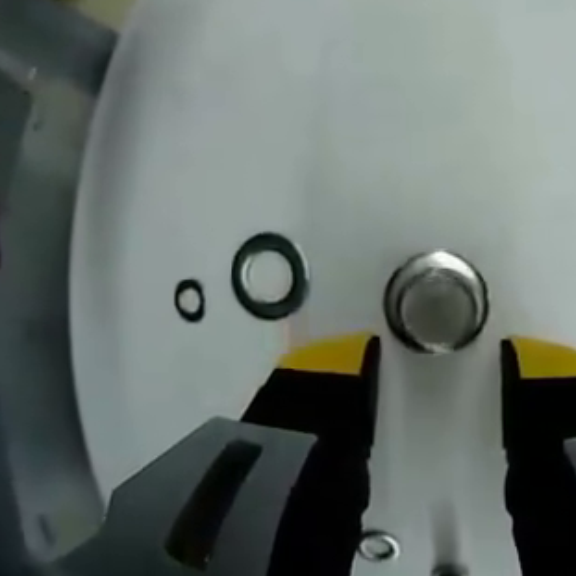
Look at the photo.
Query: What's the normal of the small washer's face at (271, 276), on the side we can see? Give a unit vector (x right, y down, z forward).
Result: [-0.38, -0.01, -0.93]
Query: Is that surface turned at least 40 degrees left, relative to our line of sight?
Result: No
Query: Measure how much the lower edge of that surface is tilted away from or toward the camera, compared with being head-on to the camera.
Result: 3 degrees toward the camera
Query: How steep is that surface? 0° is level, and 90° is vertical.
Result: 0 degrees
